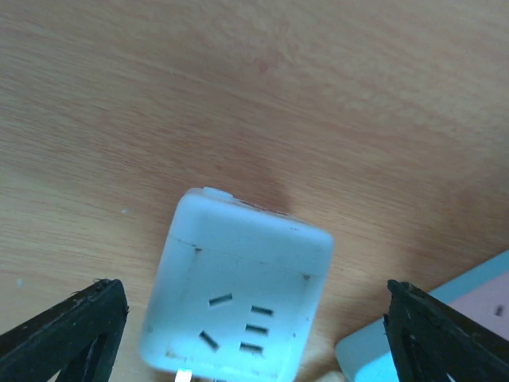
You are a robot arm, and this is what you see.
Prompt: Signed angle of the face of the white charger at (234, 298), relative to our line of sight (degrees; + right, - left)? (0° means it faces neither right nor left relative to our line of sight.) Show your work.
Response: Normal (right, down, forward): (0.15, 0.05, -0.99)
Result: 5

